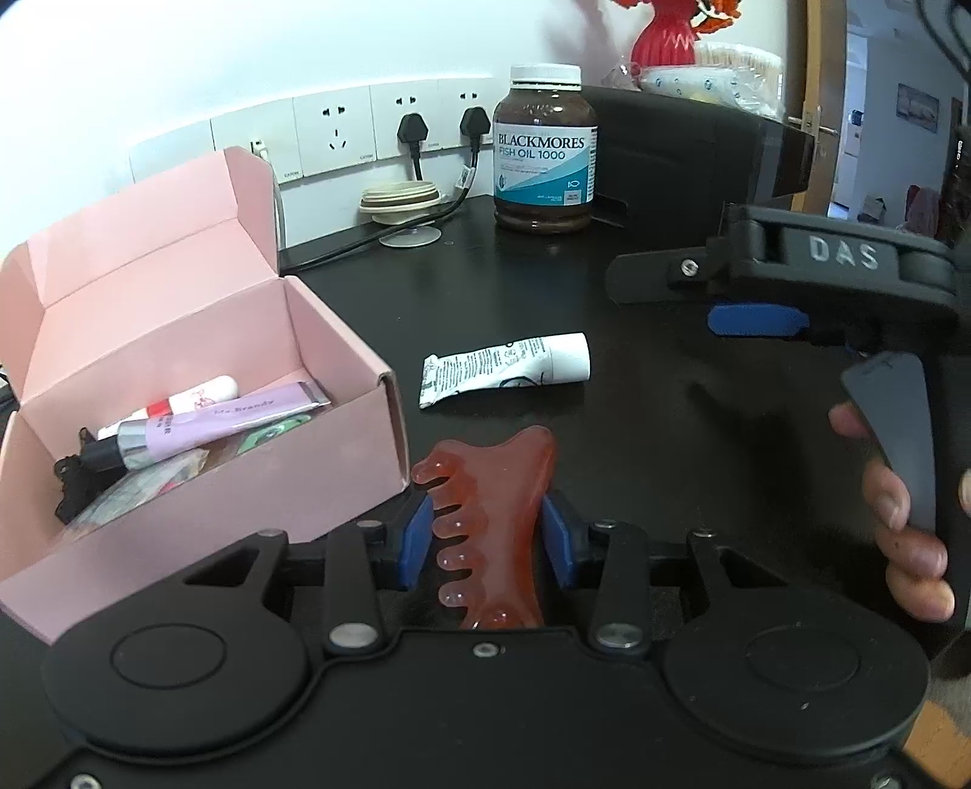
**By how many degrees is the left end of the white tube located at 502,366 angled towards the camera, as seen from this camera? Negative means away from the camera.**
-9

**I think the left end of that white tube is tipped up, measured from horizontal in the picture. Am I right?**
No.

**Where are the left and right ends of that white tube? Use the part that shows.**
414,381 and 589,353

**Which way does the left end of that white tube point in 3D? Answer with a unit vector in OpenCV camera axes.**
(-0.97, 0.14, 0.20)

